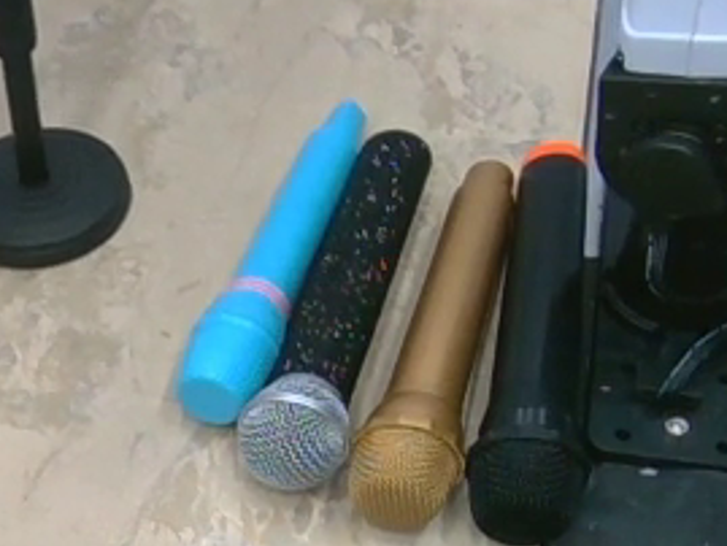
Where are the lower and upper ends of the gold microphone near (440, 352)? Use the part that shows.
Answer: (385, 528) and (498, 163)
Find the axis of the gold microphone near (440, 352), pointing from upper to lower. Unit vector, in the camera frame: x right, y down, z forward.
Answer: (-0.21, 0.62, -0.76)
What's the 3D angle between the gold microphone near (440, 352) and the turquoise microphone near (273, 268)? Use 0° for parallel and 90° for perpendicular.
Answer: 2 deg.
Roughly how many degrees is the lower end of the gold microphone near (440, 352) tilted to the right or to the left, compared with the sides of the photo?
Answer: 17 deg left.
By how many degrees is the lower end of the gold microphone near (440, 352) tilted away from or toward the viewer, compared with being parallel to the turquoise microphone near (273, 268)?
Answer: 1 deg toward.
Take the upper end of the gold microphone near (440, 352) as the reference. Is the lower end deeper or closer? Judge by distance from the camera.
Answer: Closer.
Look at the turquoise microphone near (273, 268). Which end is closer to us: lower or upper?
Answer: Lower.
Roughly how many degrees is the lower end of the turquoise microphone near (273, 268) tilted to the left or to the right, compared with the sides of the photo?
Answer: 25 deg left.
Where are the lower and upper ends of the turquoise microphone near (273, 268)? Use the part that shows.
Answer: (201, 421) and (351, 102)
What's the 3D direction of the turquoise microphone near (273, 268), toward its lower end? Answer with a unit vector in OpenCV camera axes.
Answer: (-0.23, 0.62, -0.75)
